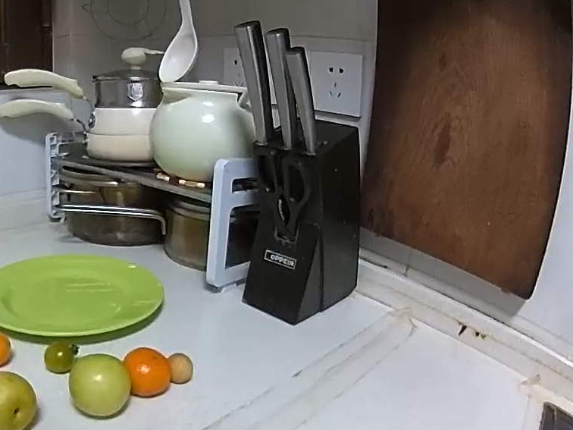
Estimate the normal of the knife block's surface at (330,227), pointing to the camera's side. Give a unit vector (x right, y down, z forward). [0.83, 0.23, -0.51]
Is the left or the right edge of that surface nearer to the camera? The left edge
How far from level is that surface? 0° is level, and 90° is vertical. 89 degrees
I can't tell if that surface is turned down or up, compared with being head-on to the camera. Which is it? Down
